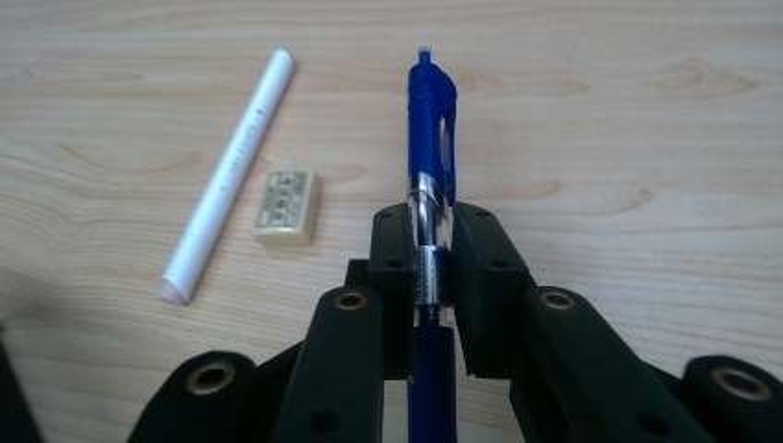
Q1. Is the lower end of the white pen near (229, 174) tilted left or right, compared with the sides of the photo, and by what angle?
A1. left by 25 degrees

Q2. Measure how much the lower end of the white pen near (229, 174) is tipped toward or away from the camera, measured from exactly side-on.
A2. toward by 30 degrees

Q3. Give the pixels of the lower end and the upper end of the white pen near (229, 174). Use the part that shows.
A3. (170, 301) and (287, 52)

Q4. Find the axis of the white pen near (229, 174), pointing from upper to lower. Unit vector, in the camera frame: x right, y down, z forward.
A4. [-0.19, 0.86, -0.47]

